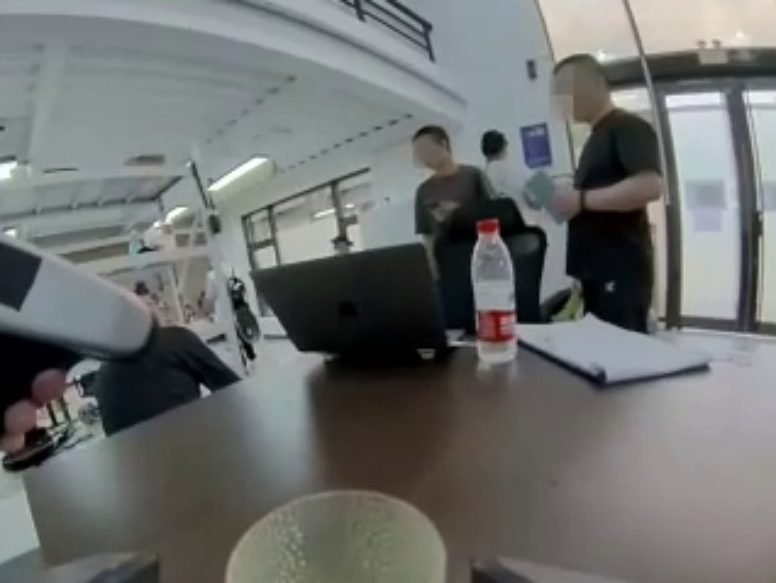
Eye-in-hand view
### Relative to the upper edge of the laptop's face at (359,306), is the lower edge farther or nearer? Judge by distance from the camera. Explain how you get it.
Normal (right, down, forward): [-0.18, 0.63, -0.76]
Result: Farther.

